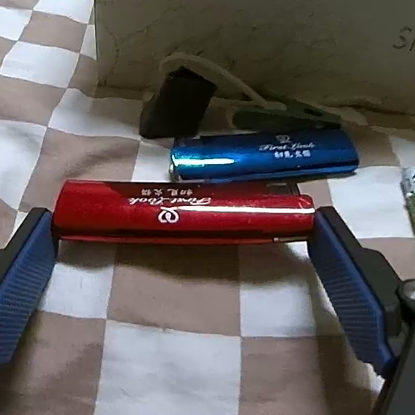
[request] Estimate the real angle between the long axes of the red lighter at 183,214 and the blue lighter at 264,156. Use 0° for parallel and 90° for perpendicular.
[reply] 11°
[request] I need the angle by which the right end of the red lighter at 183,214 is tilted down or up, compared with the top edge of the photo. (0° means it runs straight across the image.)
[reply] 2° down
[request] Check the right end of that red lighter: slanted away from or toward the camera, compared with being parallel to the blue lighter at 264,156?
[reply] toward
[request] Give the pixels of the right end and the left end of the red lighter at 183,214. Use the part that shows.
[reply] 314,214 and 52,207
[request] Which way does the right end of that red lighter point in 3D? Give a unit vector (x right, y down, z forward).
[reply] [1.00, 0.02, 0.03]
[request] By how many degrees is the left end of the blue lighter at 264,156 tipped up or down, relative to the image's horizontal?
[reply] 3° down
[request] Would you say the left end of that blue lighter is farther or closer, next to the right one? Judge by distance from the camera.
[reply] closer
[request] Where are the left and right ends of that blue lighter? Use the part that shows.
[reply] 170,161 and 357,150
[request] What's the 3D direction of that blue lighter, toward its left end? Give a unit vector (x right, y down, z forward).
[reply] [-0.98, 0.06, -0.21]
